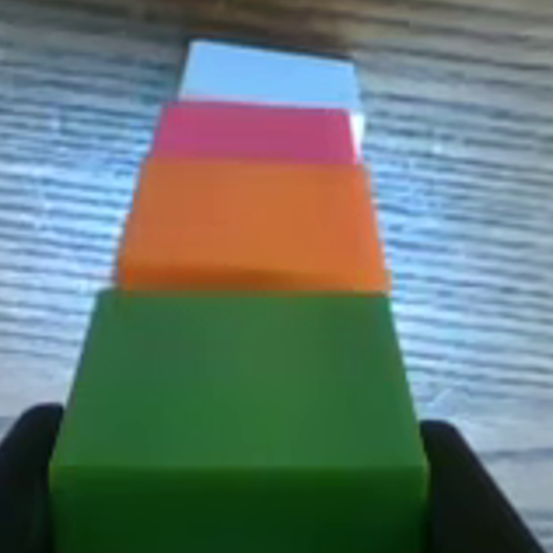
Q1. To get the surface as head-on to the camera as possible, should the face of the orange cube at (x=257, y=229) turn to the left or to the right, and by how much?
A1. turn it left by 4°

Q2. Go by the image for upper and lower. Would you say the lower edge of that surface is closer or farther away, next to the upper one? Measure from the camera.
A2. closer

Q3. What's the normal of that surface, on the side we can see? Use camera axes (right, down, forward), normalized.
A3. x=0.04, y=-0.88, z=-0.47

